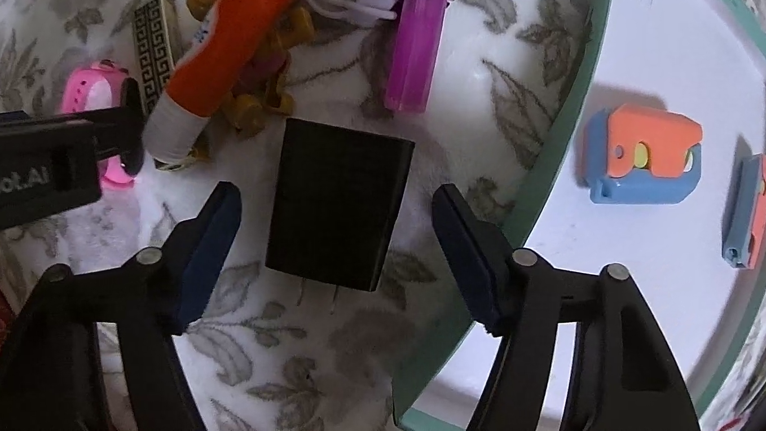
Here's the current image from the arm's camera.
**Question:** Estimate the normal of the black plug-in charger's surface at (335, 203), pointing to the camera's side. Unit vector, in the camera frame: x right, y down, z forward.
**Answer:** (0.02, 0.22, -0.98)

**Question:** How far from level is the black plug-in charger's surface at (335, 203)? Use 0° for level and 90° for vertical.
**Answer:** 9 degrees.

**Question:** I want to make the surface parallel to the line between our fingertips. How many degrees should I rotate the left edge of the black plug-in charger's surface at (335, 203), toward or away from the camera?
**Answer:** Turn it toward the camera by 7 degrees.

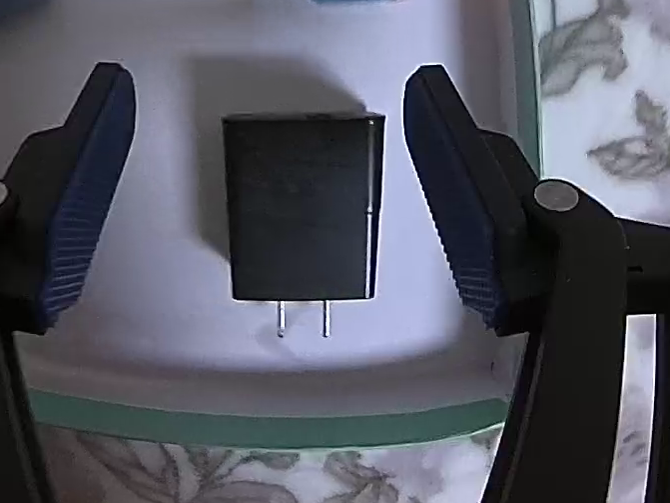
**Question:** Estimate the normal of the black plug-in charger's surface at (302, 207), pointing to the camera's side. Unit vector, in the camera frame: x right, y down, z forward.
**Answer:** (0.03, 0.25, -0.97)

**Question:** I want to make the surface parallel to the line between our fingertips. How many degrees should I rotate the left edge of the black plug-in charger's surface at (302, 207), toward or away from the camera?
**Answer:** Turn it toward the camera by 5 degrees.

